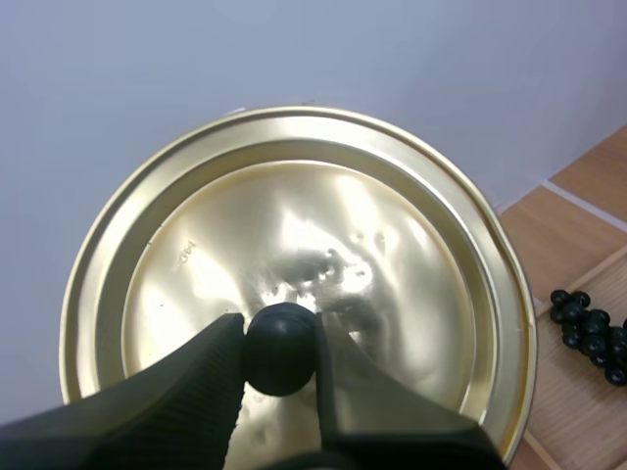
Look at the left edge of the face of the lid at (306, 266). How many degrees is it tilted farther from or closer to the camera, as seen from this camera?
6 degrees farther from the camera

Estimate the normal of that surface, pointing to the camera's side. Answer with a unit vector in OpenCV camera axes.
x=-0.09, y=-0.11, z=-0.99

